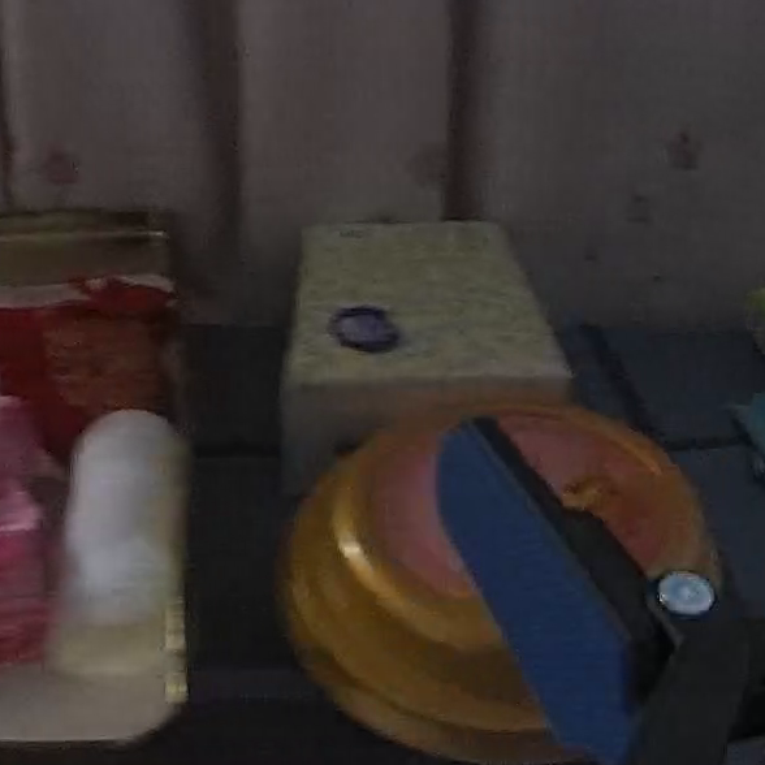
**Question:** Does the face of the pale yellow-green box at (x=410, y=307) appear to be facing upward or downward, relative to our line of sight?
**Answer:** upward

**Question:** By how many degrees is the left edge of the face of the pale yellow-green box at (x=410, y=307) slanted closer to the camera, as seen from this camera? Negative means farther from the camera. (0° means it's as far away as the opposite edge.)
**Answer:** 6

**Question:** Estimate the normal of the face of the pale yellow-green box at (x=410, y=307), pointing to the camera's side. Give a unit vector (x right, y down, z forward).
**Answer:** (0.05, -0.83, -0.56)

